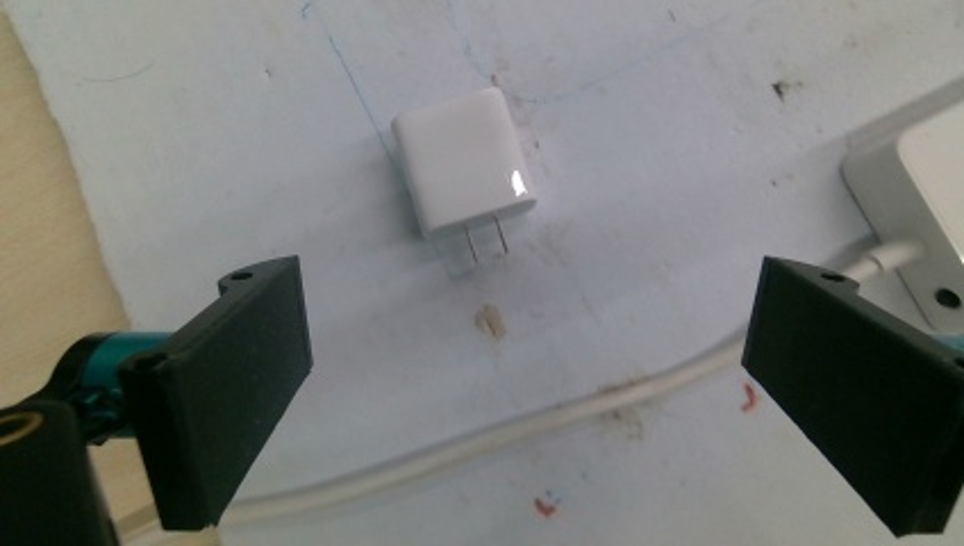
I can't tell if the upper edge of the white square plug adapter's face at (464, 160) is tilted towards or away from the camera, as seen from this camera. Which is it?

Away

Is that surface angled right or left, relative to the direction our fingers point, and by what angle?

Left by 1 degree

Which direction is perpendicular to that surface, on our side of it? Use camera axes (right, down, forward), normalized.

(-0.02, -0.08, -1.00)

